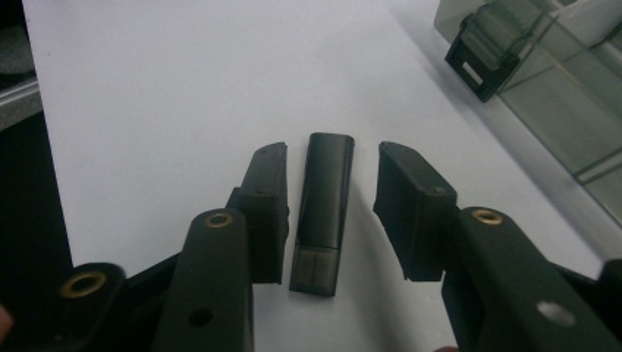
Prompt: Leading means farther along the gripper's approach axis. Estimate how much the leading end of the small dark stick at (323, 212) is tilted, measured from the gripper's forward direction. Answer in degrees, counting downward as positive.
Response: -53

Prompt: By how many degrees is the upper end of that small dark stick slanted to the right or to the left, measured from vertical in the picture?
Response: to the right by 8 deg

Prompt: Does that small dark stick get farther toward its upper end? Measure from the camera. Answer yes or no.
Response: yes

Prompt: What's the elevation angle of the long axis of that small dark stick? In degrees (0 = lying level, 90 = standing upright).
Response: 2 deg

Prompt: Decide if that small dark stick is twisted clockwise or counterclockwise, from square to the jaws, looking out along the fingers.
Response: clockwise

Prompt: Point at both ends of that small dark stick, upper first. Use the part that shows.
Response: (333, 133) and (311, 294)

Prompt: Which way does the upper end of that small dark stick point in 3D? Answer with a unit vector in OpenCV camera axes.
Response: (0.14, -0.93, 0.34)

